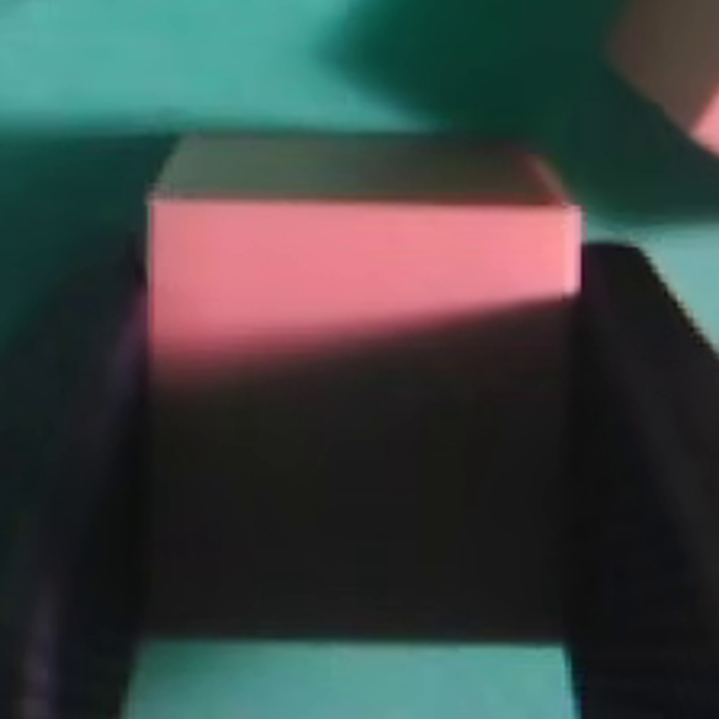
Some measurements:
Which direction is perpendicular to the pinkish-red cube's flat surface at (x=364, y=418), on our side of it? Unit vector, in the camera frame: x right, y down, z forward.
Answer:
x=-0.01, y=0.32, z=-0.95
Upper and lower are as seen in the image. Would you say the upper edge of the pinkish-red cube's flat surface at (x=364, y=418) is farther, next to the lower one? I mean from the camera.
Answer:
No
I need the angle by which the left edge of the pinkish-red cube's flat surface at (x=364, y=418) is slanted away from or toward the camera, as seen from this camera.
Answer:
0 degrees
